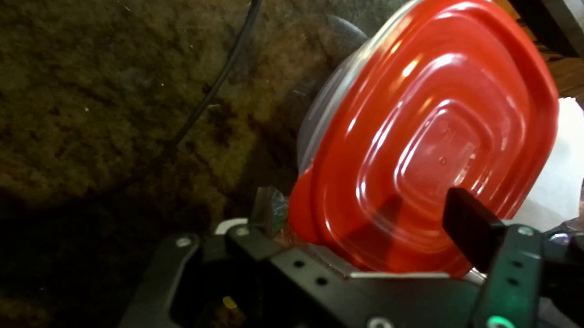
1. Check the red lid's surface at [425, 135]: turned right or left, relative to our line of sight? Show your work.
Normal (right, down, forward): [0.39, 0.27, -0.88]
Result: Right.
